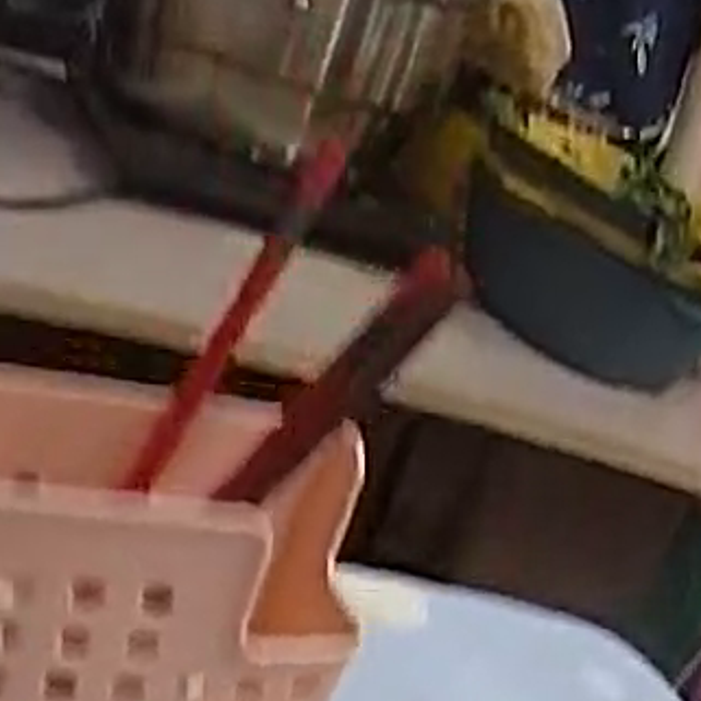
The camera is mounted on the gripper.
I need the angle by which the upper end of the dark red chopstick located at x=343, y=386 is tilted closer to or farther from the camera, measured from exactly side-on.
6 deg closer
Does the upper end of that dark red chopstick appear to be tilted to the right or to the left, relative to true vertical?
right
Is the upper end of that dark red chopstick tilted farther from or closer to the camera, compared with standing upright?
farther
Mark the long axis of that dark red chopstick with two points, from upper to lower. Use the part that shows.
x=457, y=264 and x=227, y=508
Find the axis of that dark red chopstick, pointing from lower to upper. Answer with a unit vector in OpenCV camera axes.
x=0.69, y=-0.72, z=-0.07
